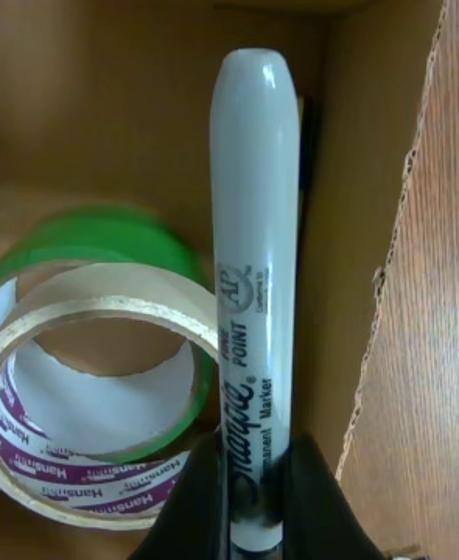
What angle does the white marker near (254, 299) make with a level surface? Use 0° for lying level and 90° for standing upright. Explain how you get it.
Ends: lower (249, 557); upper (259, 50)
Axis, upper to lower (right, down, forward): x=0.00, y=0.91, z=0.41
Up: x=0.03, y=0.40, z=-0.91
Result: 0°

